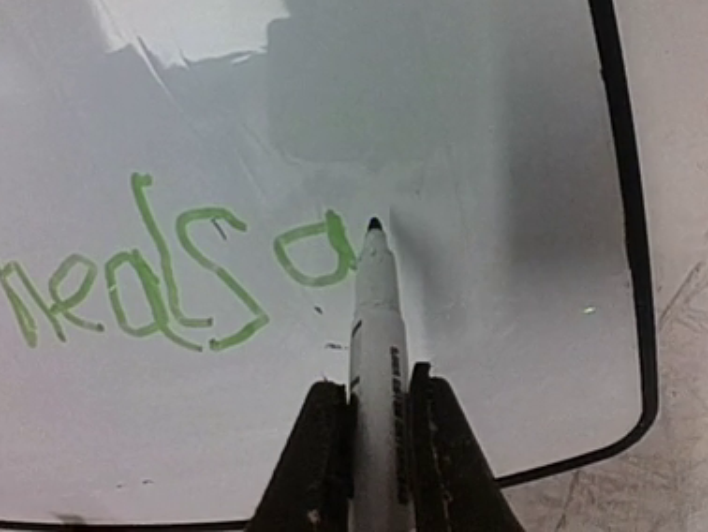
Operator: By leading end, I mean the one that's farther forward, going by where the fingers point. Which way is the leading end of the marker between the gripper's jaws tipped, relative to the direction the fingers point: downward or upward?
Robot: downward
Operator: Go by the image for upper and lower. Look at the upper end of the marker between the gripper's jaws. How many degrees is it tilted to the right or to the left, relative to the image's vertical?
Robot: 0°
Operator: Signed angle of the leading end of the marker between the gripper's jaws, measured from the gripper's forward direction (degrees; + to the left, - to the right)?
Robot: 0
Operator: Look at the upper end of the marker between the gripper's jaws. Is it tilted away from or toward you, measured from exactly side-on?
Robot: away from me
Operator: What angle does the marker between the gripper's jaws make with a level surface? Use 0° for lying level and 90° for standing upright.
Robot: 42°
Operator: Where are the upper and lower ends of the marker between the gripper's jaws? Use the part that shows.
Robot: (378, 218) and (380, 531)
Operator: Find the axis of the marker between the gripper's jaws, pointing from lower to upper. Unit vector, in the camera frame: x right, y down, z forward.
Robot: (0.03, -0.40, 0.91)
